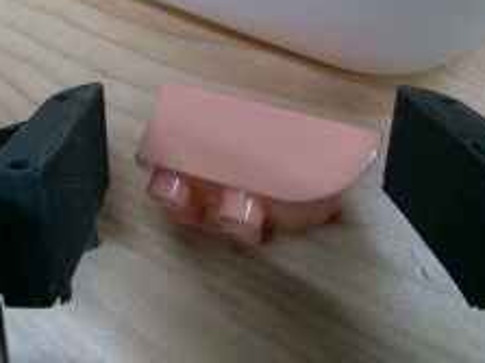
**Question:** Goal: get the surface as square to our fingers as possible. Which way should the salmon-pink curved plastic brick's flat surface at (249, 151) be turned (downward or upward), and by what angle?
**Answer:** turn it 40 degrees downward

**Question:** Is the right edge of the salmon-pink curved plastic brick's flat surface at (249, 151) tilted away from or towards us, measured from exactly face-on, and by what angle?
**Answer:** 4 degrees towards us

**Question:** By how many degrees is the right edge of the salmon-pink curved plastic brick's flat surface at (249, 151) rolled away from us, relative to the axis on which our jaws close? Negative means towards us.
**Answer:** -8

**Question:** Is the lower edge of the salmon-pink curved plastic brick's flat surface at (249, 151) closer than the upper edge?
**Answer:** yes

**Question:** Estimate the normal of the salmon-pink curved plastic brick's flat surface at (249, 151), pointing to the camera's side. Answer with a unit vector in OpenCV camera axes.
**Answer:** (-0.07, -0.21, -0.97)

